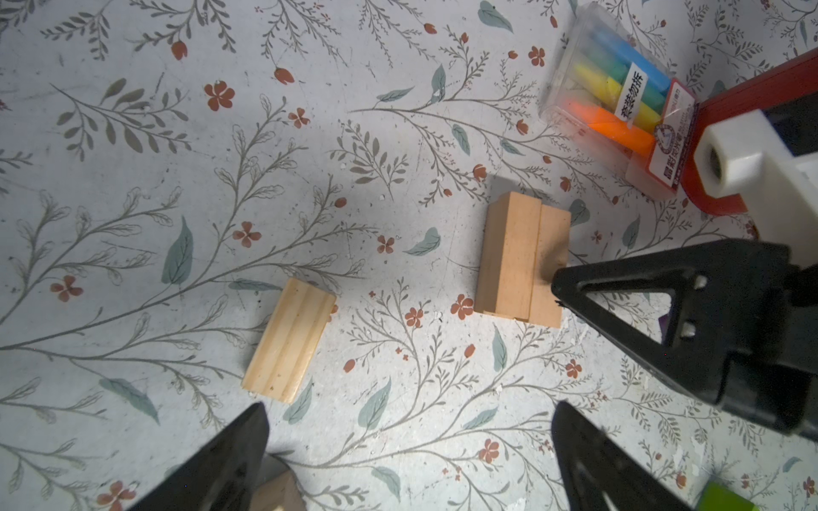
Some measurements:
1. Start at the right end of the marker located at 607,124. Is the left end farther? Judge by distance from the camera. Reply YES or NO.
NO
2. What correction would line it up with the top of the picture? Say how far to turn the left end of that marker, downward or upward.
turn it 29° down
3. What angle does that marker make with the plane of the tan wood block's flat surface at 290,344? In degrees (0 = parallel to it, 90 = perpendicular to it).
2°
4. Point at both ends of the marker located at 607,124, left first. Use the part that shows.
564,99 and 654,150
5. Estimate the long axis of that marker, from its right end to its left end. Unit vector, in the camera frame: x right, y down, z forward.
(-0.92, -0.33, -0.19)
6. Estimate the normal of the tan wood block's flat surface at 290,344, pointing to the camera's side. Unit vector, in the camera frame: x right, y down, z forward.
(0.27, -0.07, -0.96)
